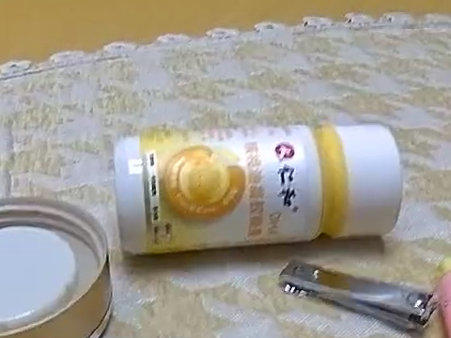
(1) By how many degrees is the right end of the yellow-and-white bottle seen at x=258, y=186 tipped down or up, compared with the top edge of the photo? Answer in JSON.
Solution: {"direction": "up", "degrees": 3}
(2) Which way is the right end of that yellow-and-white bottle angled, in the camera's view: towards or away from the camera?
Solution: away
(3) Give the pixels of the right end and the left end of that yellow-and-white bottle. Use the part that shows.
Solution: x=402, y=180 and x=115, y=197
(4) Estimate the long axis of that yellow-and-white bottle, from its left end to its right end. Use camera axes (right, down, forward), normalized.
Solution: [0.99, -0.06, 0.14]
